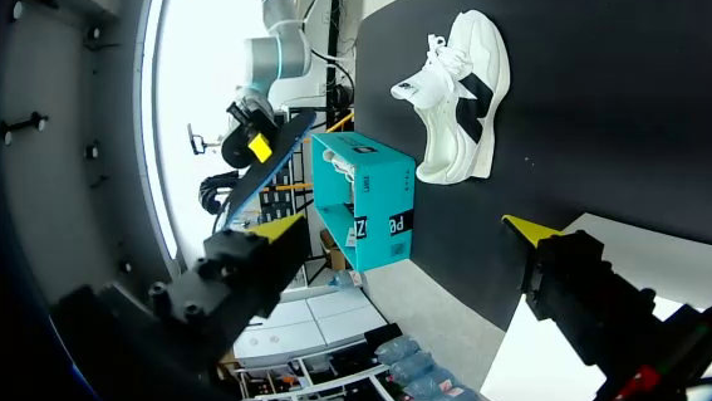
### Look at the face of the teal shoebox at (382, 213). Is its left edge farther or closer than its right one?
Closer.

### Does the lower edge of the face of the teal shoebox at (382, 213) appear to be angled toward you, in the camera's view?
No.

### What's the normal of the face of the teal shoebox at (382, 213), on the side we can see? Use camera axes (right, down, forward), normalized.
(0.40, 0.36, -0.84)

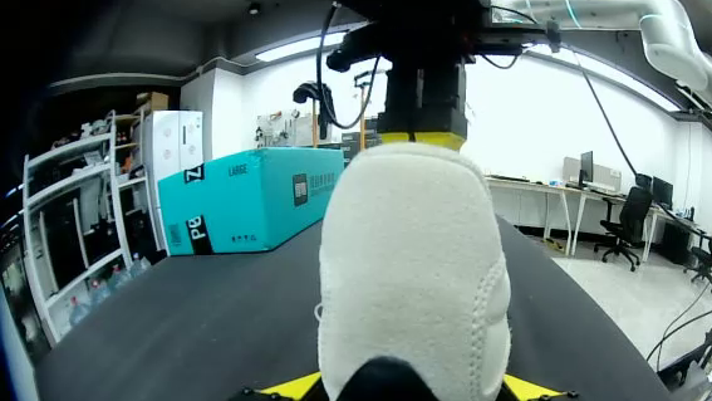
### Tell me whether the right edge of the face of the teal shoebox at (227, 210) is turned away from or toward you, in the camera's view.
Toward me.

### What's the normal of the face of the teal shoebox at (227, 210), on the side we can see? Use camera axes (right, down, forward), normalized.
(-0.23, 0.17, -0.96)

